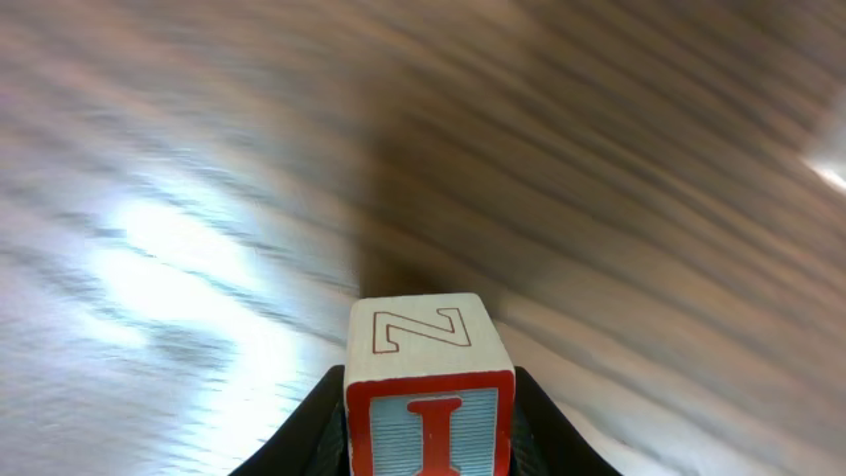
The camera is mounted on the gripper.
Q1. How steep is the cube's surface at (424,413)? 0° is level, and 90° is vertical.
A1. 1 degree

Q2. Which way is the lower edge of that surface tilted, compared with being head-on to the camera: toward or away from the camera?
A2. away

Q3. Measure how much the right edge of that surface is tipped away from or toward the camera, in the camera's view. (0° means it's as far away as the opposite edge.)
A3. away by 9 degrees

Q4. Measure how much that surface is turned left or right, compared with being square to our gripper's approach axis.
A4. right by 7 degrees

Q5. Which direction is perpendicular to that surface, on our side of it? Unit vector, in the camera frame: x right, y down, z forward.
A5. x=0.11, y=0.30, z=-0.95

